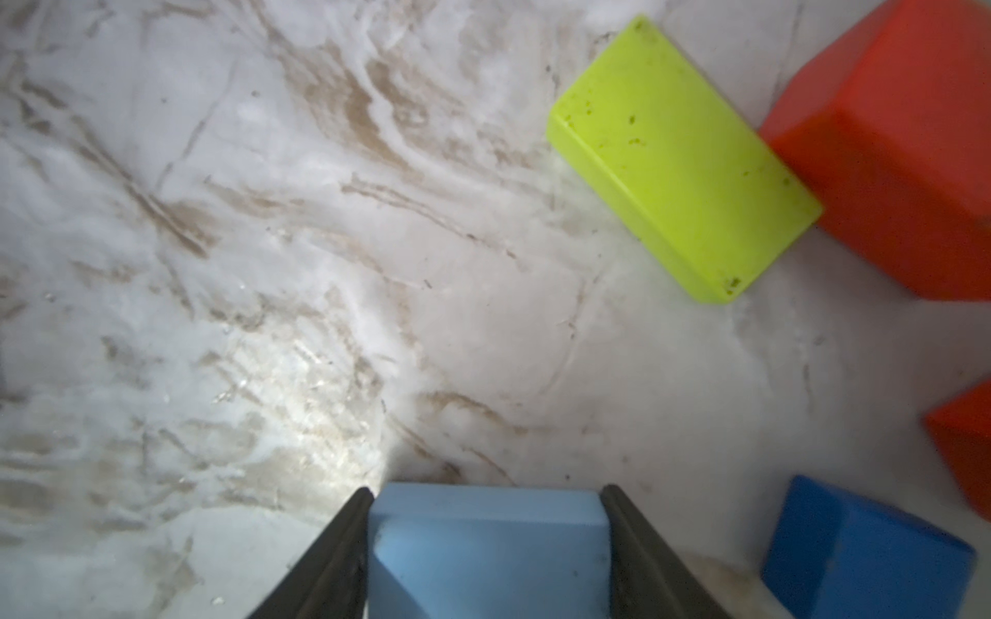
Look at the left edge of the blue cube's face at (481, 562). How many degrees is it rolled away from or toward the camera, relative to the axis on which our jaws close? 0 degrees.
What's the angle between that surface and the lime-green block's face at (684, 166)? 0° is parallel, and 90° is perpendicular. 5 degrees.
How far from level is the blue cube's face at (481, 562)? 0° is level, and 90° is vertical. 5 degrees.
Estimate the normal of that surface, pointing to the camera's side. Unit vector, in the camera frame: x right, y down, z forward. x=0.03, y=-0.02, z=-1.00
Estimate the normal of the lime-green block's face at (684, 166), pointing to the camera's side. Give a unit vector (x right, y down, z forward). x=-0.05, y=0.02, z=-1.00
